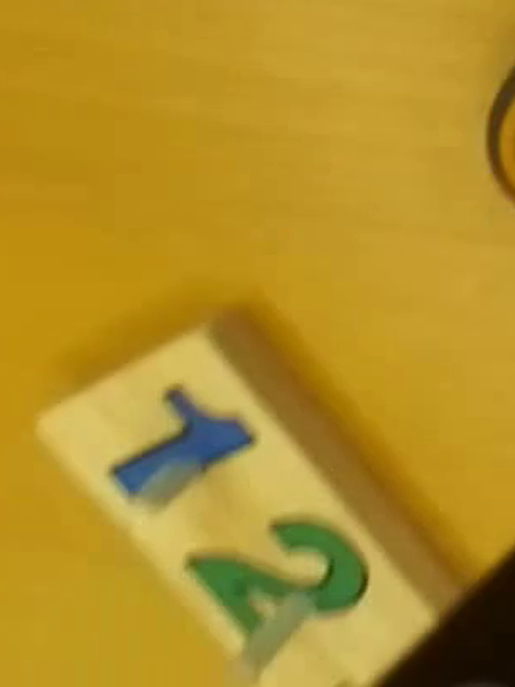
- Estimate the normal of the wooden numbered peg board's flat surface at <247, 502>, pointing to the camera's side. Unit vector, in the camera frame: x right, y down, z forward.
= (-0.52, 0.50, -0.69)
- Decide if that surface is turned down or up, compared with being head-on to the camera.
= Down.
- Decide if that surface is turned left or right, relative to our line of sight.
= Left.
